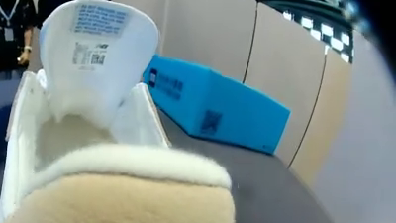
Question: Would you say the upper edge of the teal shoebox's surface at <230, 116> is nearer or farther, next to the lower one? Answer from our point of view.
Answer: Nearer

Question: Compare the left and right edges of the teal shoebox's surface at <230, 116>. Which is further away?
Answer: Right

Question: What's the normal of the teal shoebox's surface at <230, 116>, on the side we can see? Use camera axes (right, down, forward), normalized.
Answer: x=0.49, y=0.33, z=-0.80

